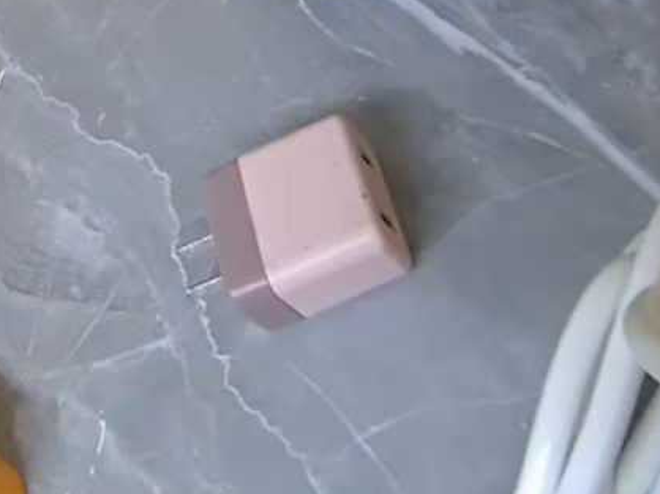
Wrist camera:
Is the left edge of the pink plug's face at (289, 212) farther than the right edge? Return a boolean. True
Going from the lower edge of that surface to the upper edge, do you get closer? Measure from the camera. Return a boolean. False
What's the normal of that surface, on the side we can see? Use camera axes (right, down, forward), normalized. (-0.37, -0.34, -0.86)
